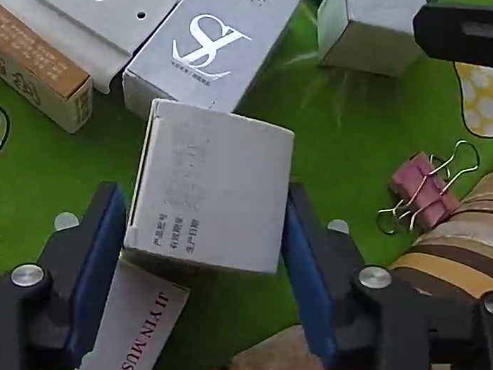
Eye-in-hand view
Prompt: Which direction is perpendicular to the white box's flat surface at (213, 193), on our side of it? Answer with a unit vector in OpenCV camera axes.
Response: [0.18, -0.19, -0.96]

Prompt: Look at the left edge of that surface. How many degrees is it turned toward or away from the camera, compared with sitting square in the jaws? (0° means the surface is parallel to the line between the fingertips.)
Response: toward by 4 degrees

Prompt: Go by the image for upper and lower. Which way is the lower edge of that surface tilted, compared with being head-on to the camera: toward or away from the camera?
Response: toward

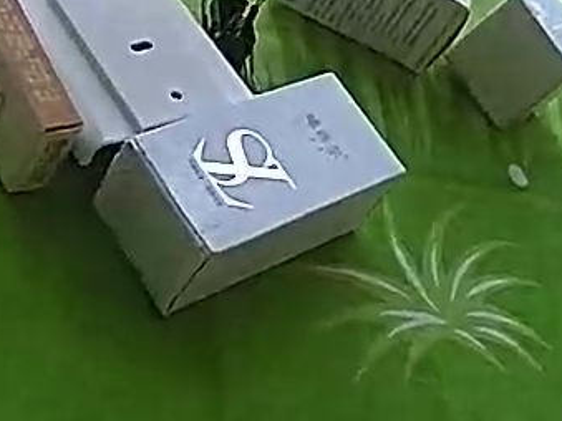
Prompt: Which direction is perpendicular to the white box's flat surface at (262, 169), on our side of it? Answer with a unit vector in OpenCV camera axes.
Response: [0.43, -0.53, -0.73]

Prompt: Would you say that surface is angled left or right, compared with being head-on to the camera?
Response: right

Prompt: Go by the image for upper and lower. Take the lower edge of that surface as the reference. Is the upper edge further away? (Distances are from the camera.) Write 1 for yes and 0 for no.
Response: 1

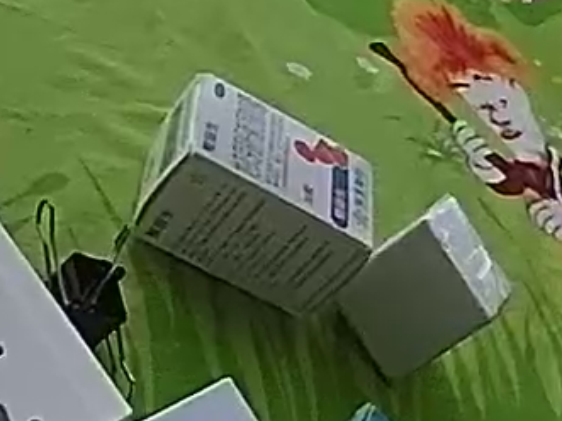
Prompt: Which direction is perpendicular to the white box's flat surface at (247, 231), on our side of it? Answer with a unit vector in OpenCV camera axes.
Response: [-0.03, 0.66, -0.75]

